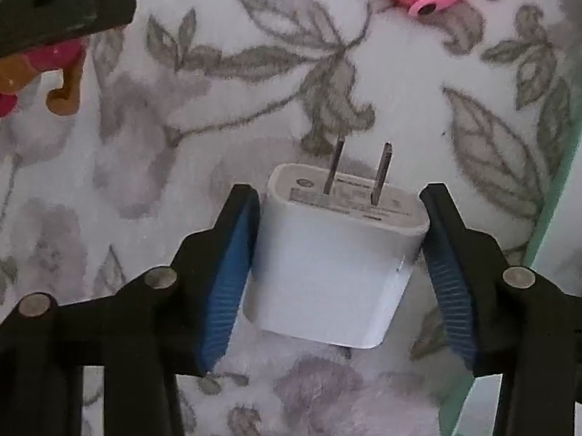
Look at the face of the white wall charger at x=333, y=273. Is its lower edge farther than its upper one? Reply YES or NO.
YES

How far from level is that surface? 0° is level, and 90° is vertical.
34°.

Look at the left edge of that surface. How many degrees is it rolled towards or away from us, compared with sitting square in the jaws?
3° away.

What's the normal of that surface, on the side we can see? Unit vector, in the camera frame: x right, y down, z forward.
(-0.13, 0.51, -0.85)

